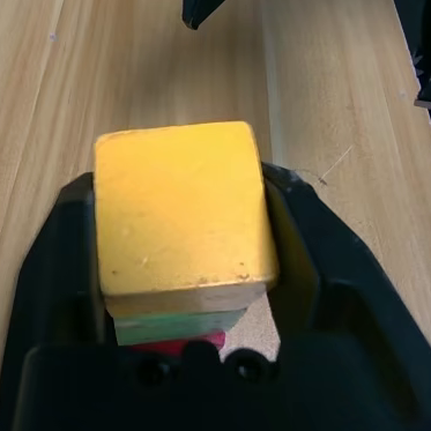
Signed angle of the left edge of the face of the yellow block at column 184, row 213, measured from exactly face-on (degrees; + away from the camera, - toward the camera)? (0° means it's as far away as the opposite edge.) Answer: -5
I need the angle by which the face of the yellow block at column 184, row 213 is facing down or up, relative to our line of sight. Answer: 21 degrees up.
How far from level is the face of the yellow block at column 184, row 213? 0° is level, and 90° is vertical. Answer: 4 degrees.
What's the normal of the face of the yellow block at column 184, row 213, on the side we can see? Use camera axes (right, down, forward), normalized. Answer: x=0.14, y=-0.36, z=-0.92
